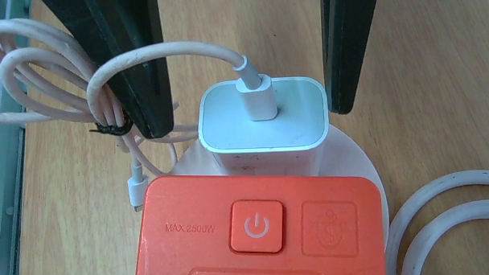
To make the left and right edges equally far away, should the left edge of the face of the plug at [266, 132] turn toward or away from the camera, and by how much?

Turn it toward the camera by 4°

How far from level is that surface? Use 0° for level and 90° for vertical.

2°

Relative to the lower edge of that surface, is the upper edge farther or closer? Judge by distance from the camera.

Farther

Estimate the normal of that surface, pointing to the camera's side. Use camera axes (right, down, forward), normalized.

x=-0.13, y=-0.43, z=-0.89

